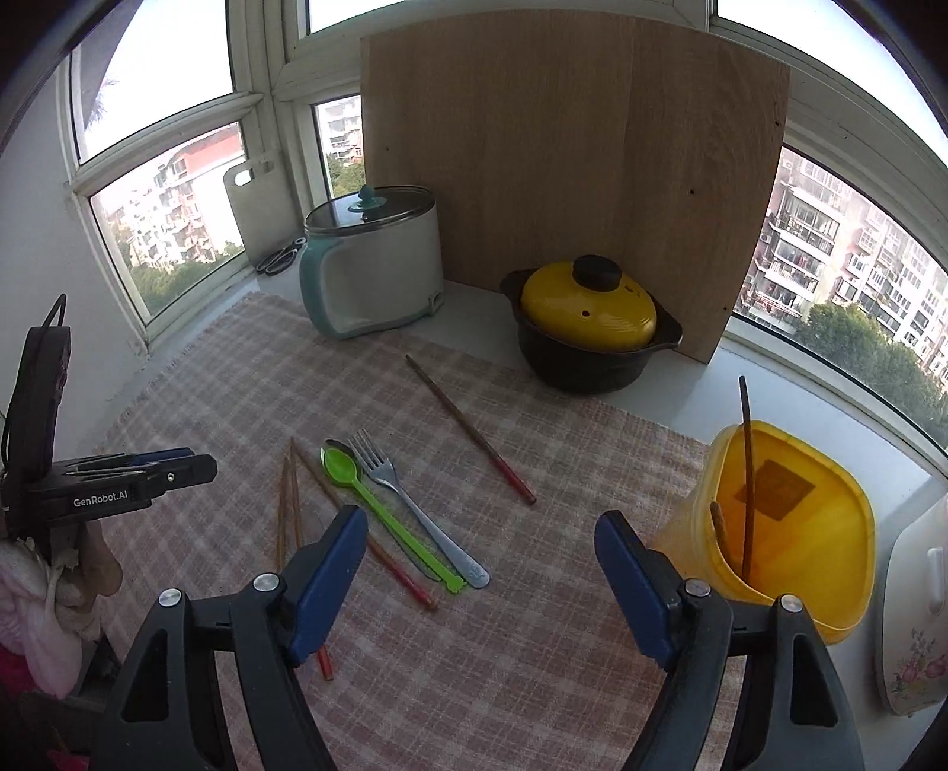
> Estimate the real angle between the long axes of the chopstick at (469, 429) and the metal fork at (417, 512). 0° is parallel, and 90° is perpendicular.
7°
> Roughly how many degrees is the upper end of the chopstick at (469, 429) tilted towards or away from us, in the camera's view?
away by 33°
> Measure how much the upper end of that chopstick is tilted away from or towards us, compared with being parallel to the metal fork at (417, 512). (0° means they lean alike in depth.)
away by 2°
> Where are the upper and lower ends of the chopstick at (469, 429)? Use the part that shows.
(405, 354) and (534, 502)
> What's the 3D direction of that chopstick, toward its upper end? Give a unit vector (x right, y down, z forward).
[-0.57, -0.59, 0.57]
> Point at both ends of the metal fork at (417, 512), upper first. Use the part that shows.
(352, 435) and (486, 585)
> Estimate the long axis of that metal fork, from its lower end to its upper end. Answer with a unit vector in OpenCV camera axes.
[-0.67, -0.52, 0.53]
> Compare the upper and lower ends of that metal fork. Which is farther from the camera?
upper
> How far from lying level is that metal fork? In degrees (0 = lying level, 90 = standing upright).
0°
